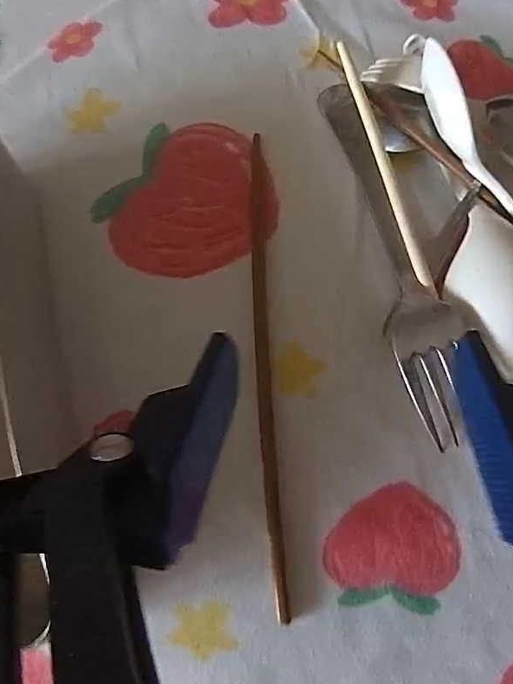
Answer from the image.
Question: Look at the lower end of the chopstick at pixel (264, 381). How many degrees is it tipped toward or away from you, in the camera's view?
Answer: 14° toward

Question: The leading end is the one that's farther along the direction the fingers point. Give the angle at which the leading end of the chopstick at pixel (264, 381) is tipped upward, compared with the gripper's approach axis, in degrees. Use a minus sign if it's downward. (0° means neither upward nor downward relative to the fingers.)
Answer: 46

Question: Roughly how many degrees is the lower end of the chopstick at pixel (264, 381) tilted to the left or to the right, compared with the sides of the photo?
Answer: 3° right

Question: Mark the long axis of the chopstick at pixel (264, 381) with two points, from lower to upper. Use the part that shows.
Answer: (285, 624) and (256, 133)

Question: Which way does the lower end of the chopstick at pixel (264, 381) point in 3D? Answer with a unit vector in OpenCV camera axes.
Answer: [0.04, 0.96, -0.27]

